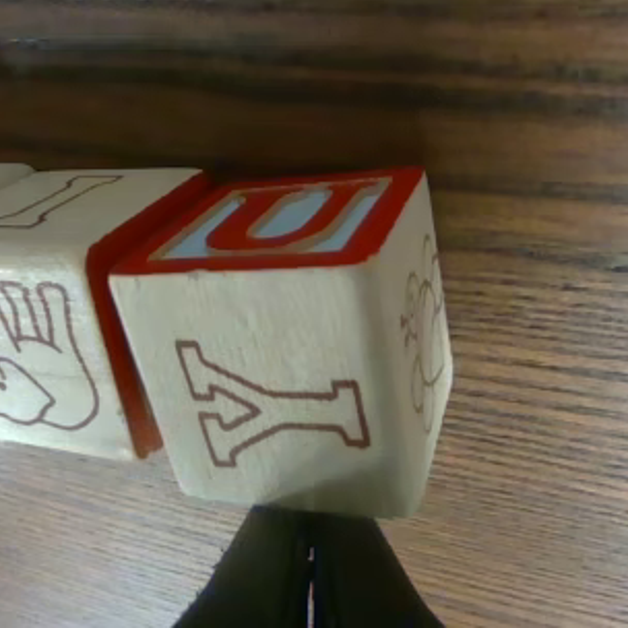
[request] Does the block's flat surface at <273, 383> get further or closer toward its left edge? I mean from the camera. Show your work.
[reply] Normal (right, down, forward): (-0.27, 0.48, -0.83)
Result: further
